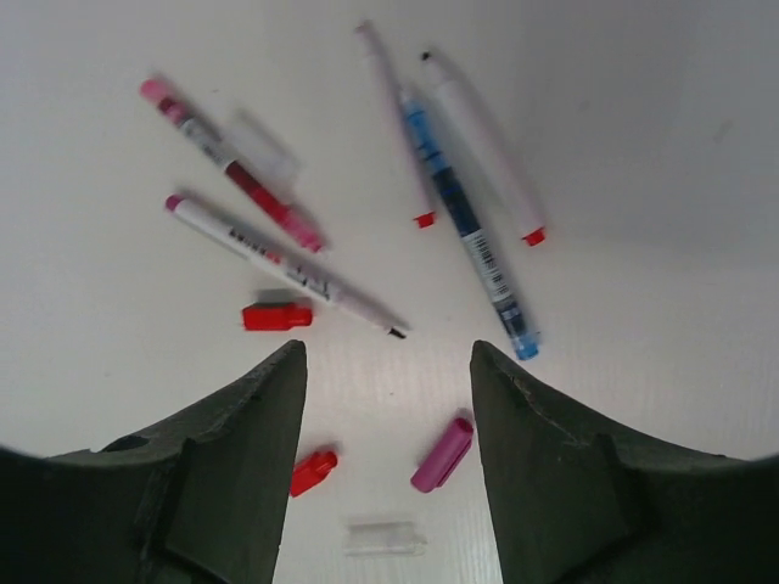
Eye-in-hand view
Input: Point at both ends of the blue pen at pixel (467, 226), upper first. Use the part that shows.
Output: (401, 92) and (531, 358)
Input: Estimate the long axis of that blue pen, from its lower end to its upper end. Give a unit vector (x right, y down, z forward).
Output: x=-0.45, y=-0.89, z=-0.06
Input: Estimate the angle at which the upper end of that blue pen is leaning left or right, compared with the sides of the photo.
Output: 26 degrees left.
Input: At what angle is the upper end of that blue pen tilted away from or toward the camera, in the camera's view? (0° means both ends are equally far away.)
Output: 0 degrees.
